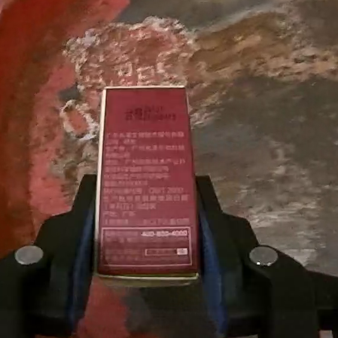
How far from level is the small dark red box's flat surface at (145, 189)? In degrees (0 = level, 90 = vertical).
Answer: 6 deg.
